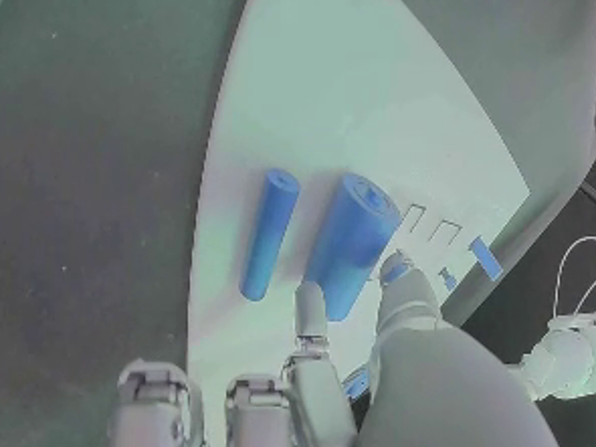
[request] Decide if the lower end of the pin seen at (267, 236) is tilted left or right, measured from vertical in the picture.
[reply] Left.
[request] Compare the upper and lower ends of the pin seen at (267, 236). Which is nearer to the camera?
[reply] Upper.
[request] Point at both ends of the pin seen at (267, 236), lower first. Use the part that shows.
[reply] (251, 301) and (286, 171)
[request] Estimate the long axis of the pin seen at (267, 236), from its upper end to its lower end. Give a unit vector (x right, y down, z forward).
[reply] (-0.33, 0.80, 0.49)
